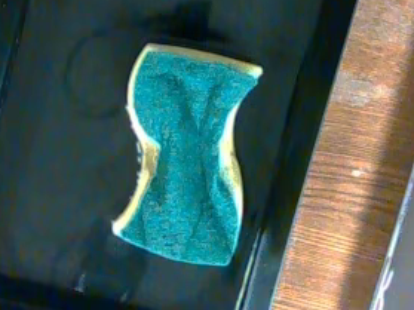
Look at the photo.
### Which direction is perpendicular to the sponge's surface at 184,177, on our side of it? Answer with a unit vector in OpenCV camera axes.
[0.08, 0.26, -0.96]

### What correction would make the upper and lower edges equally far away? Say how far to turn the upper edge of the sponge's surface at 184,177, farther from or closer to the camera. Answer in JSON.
{"turn": "farther", "degrees": 18}

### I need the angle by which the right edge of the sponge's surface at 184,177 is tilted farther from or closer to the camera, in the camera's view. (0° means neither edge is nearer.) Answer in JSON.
{"direction": "farther", "degrees": 2}

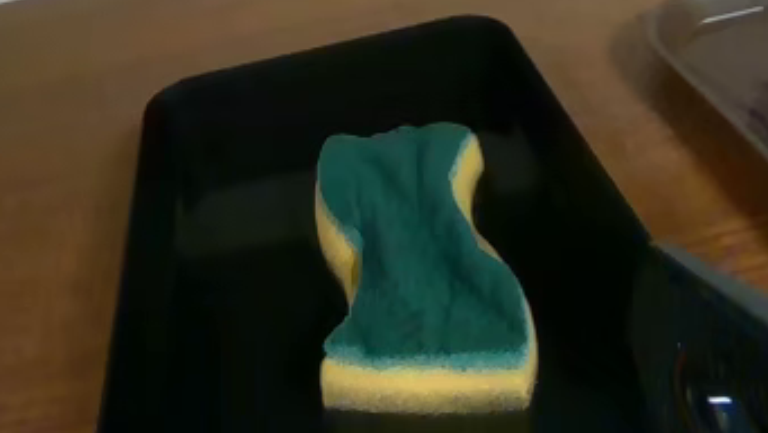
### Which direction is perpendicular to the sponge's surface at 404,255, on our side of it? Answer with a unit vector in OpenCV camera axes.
[-0.14, -0.68, -0.72]

